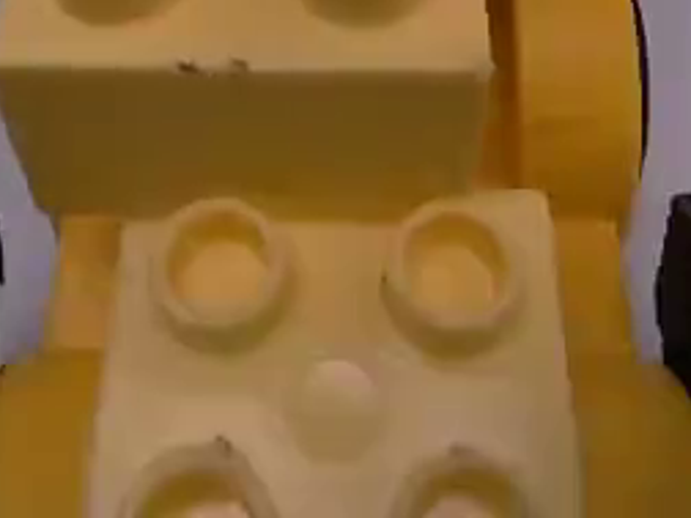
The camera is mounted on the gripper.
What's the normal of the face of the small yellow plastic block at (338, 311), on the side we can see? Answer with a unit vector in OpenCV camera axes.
(0.01, -0.38, -0.92)
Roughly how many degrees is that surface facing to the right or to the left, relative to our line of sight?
0 degrees
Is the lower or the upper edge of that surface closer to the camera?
the lower edge
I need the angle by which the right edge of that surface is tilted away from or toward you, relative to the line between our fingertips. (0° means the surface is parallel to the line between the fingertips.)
1 degree away from me
